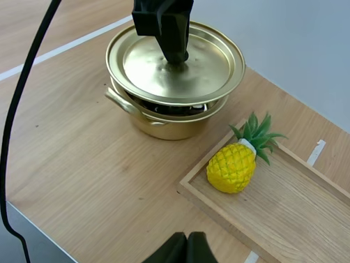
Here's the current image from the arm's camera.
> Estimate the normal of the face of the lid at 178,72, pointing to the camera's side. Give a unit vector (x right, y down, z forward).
x=0.05, y=-0.60, z=-0.80
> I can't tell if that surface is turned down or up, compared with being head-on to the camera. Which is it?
up
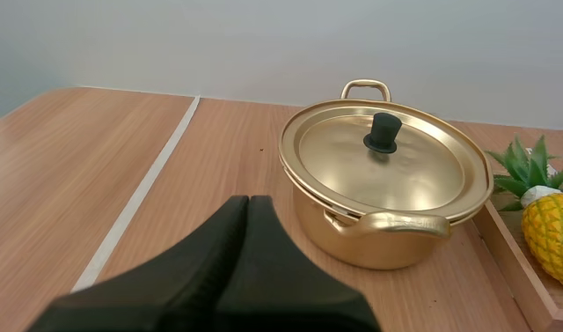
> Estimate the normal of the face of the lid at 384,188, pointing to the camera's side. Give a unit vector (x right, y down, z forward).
x=0.04, y=-0.79, z=-0.61
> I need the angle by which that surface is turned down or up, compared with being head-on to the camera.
51° up
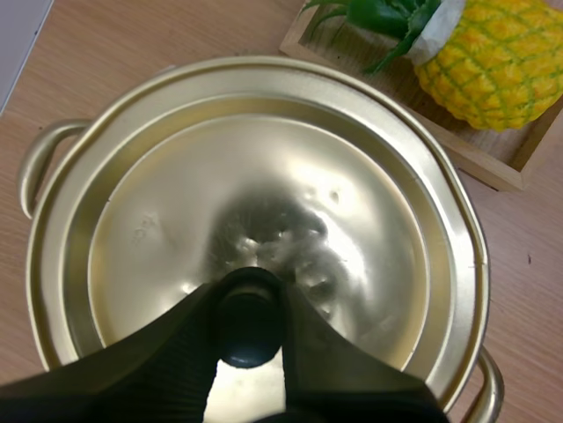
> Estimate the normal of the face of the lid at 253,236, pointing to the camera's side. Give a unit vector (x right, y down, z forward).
x=-0.04, y=0.11, z=-0.99
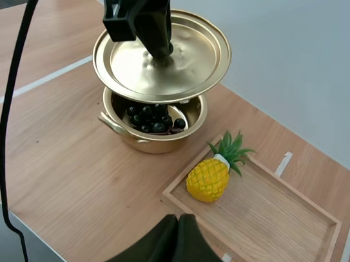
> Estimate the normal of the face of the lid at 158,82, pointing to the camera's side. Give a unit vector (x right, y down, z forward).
x=-0.04, y=-0.53, z=-0.85
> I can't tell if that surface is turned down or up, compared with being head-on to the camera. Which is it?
up
